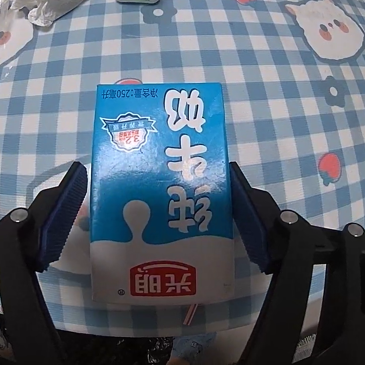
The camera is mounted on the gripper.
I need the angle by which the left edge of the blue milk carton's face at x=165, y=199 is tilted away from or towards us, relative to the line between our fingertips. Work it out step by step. Normal (right, down, forward): (0.09, -0.09, -0.99)
Line between the fingertips: (0.99, -0.01, 0.10)
Result: Away from us by 1 deg.
